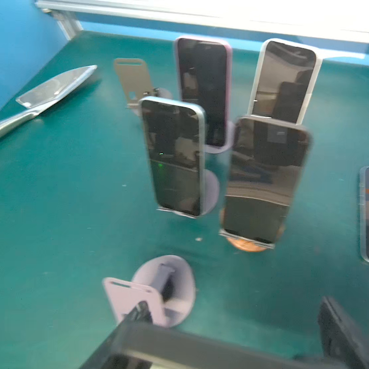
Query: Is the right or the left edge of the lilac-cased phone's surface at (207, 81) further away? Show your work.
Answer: Normal (right, down, forward): x=-0.32, y=0.69, z=-0.65
Result: The left edge.
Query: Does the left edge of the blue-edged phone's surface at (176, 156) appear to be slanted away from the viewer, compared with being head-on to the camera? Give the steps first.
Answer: Normal (right, down, forward): x=-0.39, y=0.60, z=-0.70
Result: Yes.
